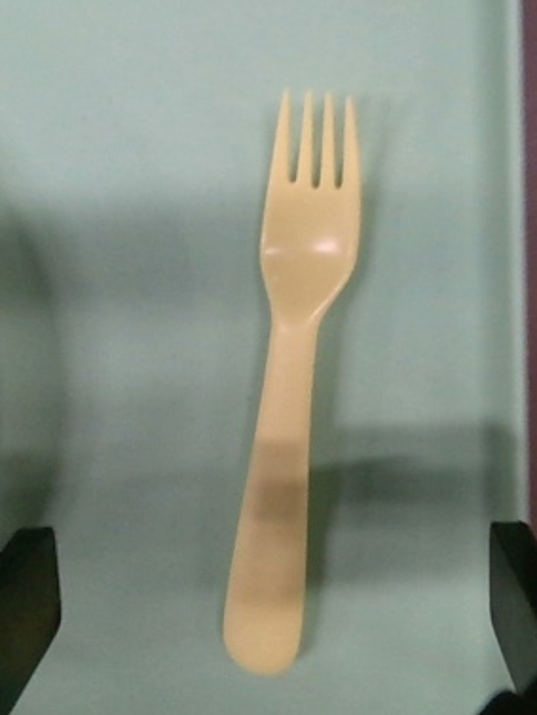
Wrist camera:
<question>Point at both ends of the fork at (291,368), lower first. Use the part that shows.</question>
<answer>(251,672) and (328,93)</answer>
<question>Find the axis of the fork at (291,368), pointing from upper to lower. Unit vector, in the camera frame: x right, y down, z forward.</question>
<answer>[-0.12, 0.97, 0.21]</answer>
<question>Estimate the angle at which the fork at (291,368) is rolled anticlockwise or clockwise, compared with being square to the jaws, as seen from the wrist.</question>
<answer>8 degrees clockwise.</answer>
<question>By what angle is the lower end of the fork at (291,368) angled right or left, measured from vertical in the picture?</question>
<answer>8 degrees left.</answer>
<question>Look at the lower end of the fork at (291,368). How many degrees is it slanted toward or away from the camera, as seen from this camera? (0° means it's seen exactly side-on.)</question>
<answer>15 degrees away from the camera.</answer>
